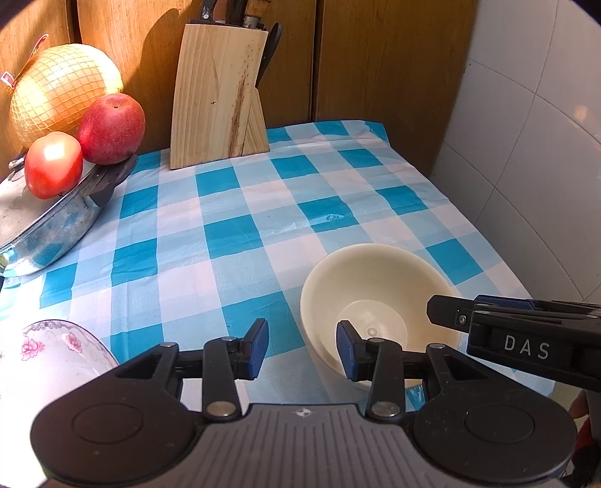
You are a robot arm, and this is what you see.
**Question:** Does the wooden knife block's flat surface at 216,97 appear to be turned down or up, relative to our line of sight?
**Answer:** down

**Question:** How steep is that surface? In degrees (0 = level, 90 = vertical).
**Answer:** 89 degrees

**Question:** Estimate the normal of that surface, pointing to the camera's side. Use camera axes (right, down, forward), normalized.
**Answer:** [0.34, 0.68, -0.64]

